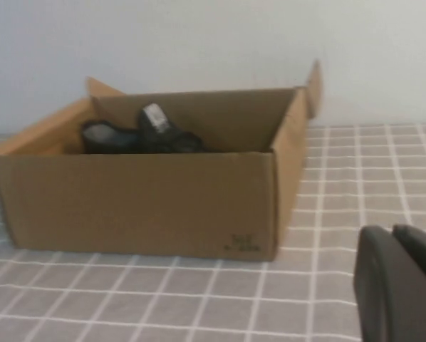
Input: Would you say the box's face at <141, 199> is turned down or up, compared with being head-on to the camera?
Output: down
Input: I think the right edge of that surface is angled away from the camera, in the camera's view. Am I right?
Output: no
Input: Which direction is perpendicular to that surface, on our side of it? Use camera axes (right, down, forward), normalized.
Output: (-0.27, 0.43, -0.86)
